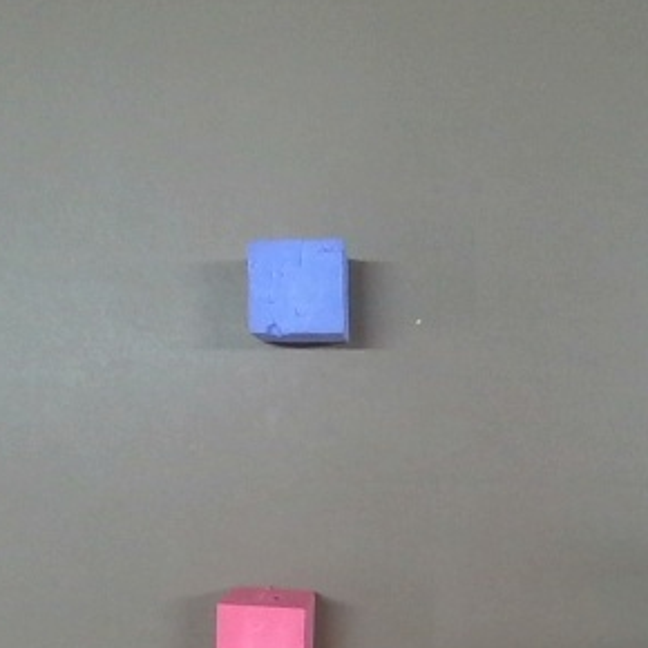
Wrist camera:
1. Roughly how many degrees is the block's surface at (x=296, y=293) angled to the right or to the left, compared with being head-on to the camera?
6 deg left.
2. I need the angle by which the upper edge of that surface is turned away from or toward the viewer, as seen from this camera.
4 deg away.
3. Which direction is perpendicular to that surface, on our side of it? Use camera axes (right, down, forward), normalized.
x=-0.07, y=-0.03, z=-1.00
